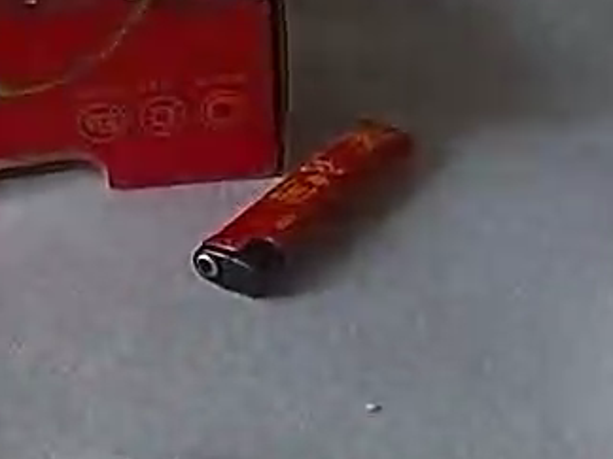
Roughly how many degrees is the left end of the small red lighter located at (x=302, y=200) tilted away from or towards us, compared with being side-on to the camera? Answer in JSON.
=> {"direction": "towards", "degrees": 45}
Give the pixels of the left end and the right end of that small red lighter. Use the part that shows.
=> (x=210, y=283) and (x=395, y=119)
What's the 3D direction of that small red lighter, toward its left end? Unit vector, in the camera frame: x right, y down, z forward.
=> x=-0.52, y=0.50, z=-0.69
